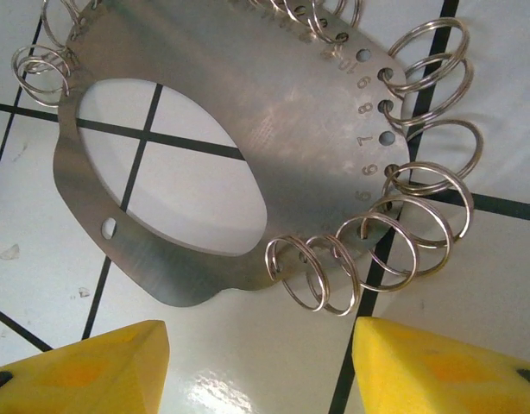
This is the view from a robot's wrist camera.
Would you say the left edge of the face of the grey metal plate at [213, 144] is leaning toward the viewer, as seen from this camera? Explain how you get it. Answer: Normal (right, down, forward): x=-0.40, y=-0.15, z=-0.91
Result: no
